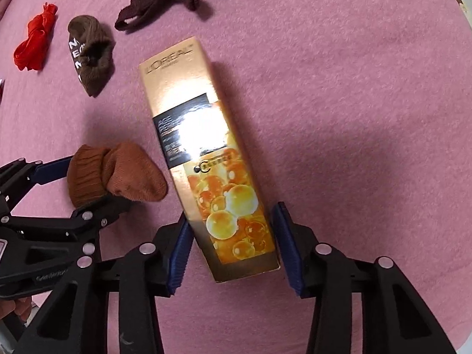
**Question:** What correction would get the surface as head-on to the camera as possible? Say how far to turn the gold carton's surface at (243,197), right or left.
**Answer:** Turn it 2° right

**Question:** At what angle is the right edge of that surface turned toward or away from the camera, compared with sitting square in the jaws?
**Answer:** 5° toward

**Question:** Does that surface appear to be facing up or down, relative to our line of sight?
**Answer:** Down

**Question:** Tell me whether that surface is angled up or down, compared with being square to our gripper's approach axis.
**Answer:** Up

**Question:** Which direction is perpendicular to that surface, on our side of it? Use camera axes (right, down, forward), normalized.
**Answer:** x=-0.07, y=0.10, z=-0.99

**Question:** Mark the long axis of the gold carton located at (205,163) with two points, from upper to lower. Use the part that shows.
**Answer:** (167,45) and (251,280)

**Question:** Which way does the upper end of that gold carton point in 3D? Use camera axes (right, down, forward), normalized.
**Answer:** x=-0.34, y=-0.94, z=-0.08

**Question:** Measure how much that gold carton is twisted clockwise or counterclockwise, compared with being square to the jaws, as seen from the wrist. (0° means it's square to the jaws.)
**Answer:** 21° counterclockwise

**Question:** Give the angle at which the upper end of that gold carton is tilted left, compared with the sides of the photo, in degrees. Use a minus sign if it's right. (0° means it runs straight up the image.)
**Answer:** 20

